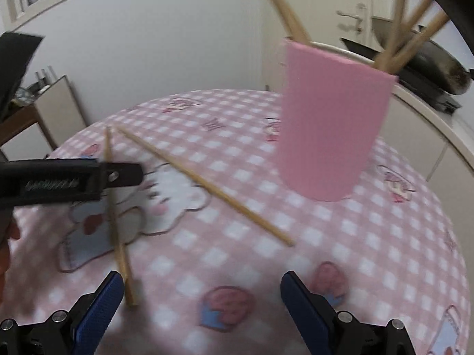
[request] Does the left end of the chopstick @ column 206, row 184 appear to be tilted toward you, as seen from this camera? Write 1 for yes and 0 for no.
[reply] 0
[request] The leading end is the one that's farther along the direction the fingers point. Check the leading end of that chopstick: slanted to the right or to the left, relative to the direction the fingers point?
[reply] Left
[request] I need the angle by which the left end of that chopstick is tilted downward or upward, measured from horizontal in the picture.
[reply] 34° up
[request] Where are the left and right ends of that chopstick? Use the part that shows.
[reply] column 116, row 127 and column 293, row 246
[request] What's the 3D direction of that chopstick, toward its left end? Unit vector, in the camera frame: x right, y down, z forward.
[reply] (-0.75, -0.45, 0.48)
